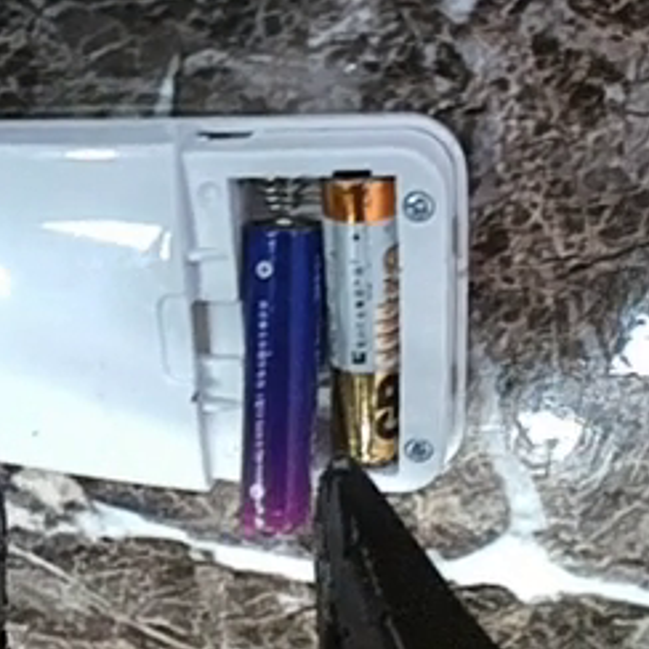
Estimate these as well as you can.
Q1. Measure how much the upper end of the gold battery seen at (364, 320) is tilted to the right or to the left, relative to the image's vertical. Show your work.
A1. Ends: upper (357, 170); lower (367, 470)
Result: To the left by 2 deg.

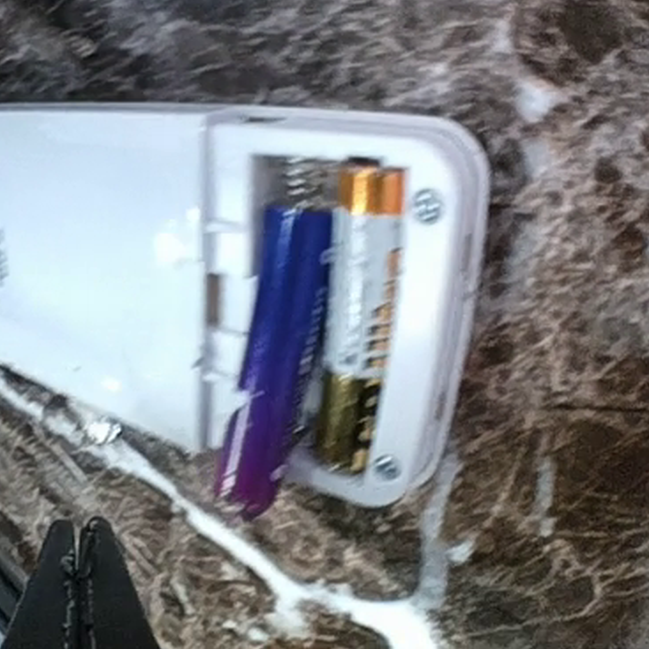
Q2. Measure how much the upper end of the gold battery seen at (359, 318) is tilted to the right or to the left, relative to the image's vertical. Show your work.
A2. Ends: upper (370, 163); lower (337, 471)
Result: To the right by 6 deg.

